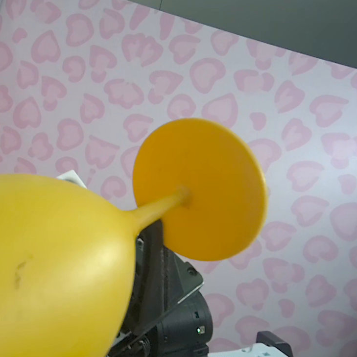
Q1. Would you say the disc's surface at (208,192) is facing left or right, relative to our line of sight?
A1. left

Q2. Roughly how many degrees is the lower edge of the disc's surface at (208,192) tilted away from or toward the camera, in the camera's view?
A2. 8° away

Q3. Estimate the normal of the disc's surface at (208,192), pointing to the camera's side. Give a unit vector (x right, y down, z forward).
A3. x=-0.41, y=0.09, z=-0.91

